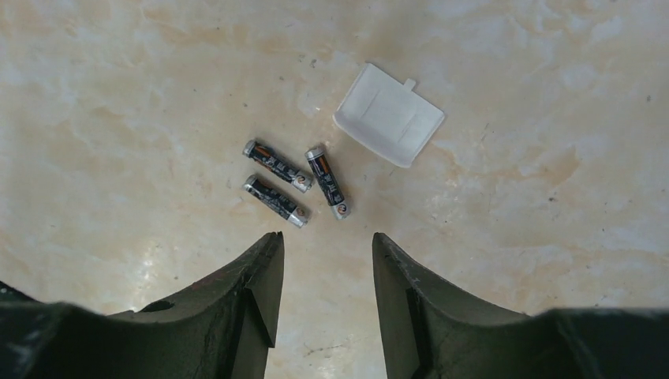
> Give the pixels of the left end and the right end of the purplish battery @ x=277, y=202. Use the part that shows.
x=246, y=180 and x=306, y=223
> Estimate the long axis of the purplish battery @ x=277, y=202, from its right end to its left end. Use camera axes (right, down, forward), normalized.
(-0.80, -0.59, -0.05)
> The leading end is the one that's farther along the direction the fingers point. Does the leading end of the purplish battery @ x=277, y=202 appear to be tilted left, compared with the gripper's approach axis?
Yes.
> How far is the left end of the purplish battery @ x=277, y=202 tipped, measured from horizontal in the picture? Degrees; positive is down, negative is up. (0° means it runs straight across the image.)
-36
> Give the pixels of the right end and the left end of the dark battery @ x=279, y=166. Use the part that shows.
x=310, y=187 and x=246, y=143
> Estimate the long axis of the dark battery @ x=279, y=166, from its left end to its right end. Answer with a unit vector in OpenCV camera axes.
(0.83, 0.56, 0.04)
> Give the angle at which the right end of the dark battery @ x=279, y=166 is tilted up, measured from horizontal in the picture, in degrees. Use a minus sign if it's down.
-34
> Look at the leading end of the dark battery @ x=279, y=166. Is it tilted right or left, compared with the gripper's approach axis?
Left.
